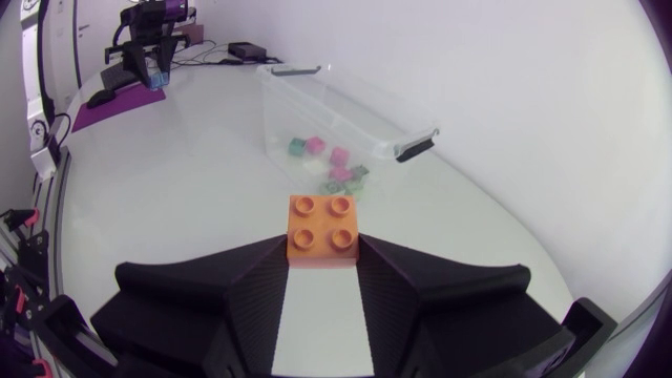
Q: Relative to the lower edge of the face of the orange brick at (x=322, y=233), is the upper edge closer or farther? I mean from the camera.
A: farther
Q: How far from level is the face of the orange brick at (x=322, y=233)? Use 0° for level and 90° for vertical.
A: 20 deg
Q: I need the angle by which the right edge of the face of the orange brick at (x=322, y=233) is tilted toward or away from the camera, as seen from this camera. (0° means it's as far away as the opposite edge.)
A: away by 1 deg
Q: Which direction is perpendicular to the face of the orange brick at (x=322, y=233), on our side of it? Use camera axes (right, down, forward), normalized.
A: (0.06, -0.50, -0.87)
